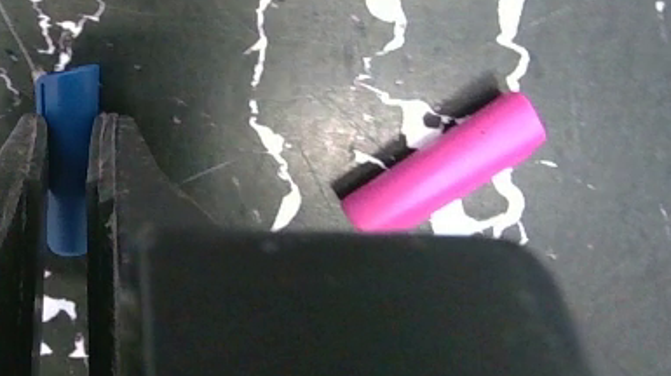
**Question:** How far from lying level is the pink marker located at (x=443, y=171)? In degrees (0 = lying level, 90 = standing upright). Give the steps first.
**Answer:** Ends: right (x=539, y=112); left (x=353, y=225)
Axis, left to right (right, down, forward): (0.82, -0.55, -0.15)
Up: (0.18, 0.38, -0.91)
Result: 4°

